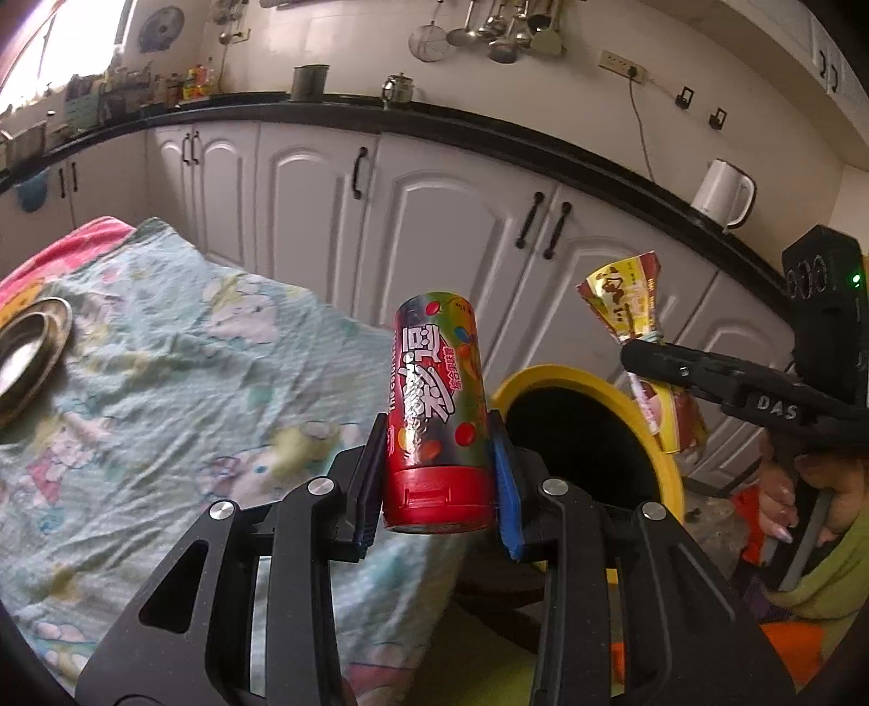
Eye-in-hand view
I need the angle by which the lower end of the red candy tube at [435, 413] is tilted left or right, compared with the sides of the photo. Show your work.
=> Ends: lower [435, 534]; upper [435, 291]
Result: 0°
